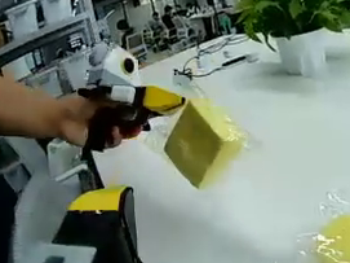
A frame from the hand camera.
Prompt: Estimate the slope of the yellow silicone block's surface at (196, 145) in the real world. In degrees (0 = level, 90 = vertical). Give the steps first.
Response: Normal (right, down, forward): [-0.79, -0.05, -0.61]
Up: [-0.36, -0.85, -0.39]
Result: 55°

